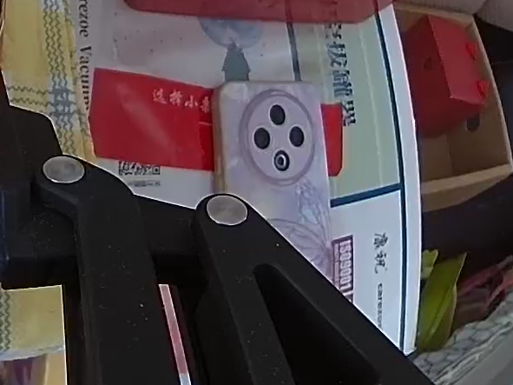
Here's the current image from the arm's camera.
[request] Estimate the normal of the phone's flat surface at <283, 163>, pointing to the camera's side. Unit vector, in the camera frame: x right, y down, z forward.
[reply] (0.59, -0.12, -0.80)
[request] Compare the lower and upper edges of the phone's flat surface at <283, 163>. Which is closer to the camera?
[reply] the lower edge
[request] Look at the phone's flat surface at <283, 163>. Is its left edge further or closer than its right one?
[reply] closer
